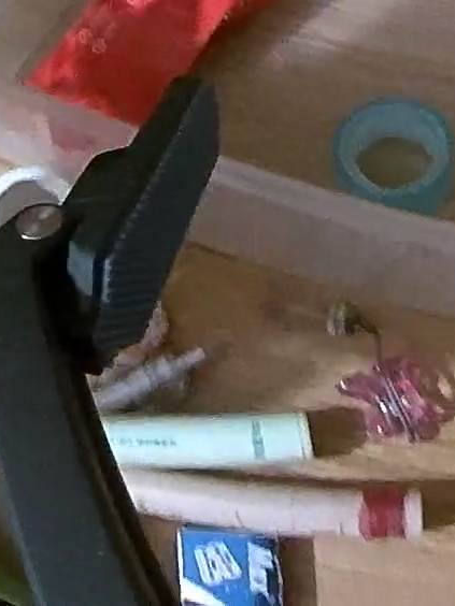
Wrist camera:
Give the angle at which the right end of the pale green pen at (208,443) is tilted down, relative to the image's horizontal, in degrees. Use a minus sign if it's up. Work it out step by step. Ends: right (312,438); left (105,440)
Result: -1
